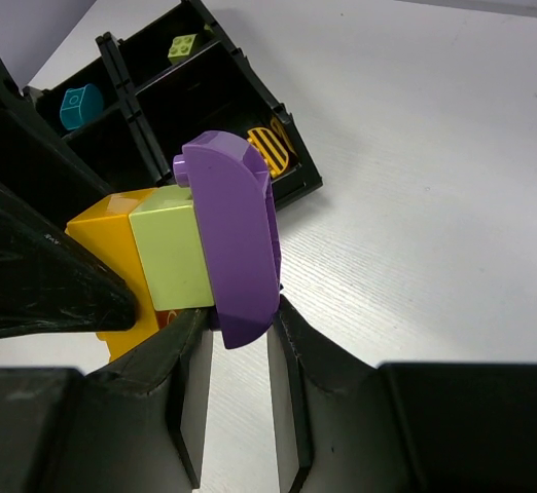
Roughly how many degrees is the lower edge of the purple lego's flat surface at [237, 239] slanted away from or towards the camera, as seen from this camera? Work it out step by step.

Normal (right, down, forward): x=0.00, y=0.36, z=-0.93
Result: Away from the camera by 20 deg

